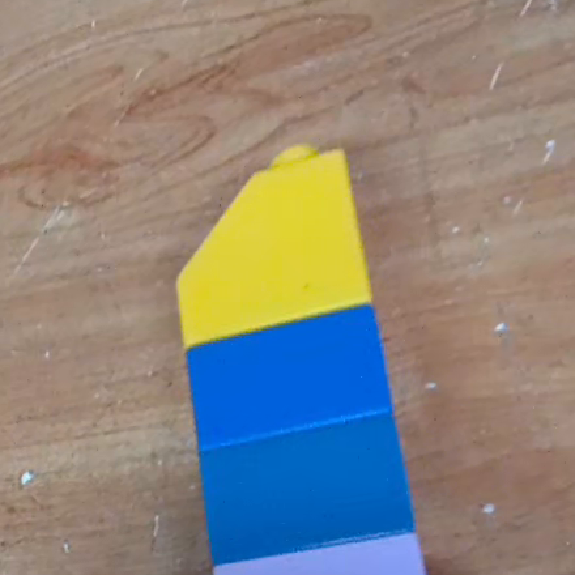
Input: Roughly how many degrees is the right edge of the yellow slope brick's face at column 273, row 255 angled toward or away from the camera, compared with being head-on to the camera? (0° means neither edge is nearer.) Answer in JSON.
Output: {"direction": "toward", "degrees": 4}
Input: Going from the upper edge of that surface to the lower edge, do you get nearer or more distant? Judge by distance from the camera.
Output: Nearer
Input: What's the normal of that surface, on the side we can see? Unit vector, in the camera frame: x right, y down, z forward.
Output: (-0.04, -0.52, -0.86)
